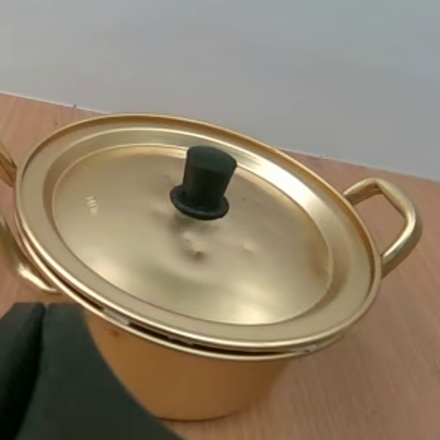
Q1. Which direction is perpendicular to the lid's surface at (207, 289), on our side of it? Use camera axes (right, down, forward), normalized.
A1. [0.29, -0.78, -0.56]

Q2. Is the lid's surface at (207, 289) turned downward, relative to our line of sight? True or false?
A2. false

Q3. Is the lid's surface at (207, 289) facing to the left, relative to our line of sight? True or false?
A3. false

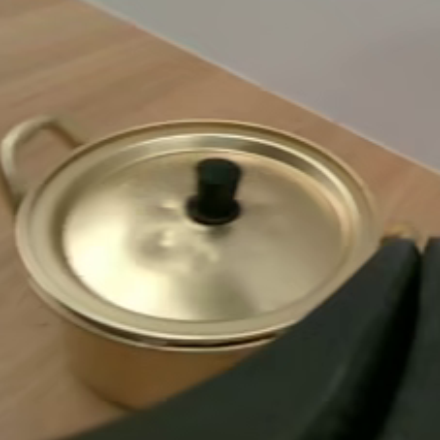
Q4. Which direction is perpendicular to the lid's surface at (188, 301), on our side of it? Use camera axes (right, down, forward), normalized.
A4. [0.07, -0.76, -0.65]

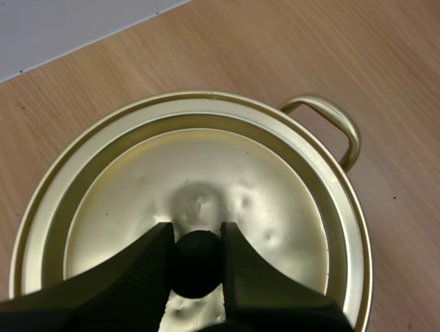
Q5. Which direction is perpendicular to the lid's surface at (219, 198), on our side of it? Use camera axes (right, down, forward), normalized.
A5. [0.01, -0.22, -0.97]

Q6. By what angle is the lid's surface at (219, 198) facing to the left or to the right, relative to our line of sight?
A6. to the right by 1°

